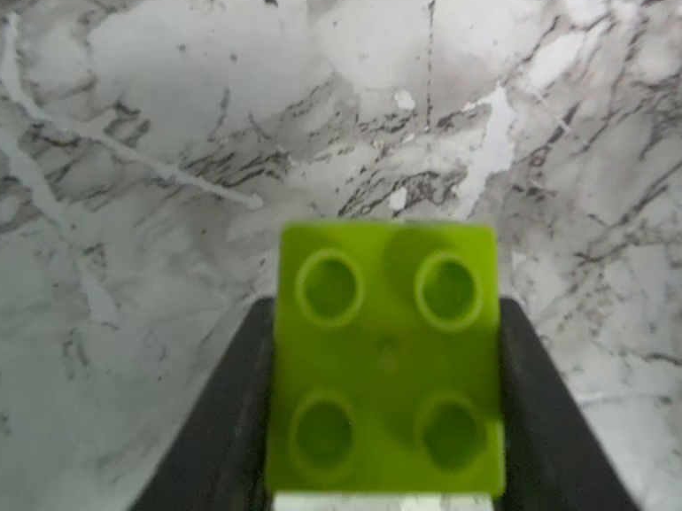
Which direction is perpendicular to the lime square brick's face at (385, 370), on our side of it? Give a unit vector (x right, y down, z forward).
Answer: [-0.03, 0.11, -0.99]
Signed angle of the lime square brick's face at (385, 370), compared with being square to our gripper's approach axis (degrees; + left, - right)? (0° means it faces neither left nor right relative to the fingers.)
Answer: -2
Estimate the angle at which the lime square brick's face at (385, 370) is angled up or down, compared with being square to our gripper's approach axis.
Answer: 43° up.
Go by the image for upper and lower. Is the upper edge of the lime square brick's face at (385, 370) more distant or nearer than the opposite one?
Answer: Nearer.
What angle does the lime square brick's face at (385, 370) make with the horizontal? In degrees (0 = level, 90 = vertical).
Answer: 6°.
